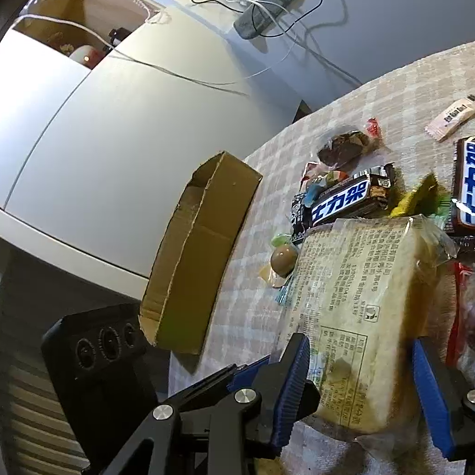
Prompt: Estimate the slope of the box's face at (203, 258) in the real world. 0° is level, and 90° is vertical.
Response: 87°

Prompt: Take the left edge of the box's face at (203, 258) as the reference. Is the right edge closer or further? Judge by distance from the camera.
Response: Further

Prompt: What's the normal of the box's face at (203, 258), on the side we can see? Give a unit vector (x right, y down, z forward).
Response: (0.47, 0.00, -0.88)

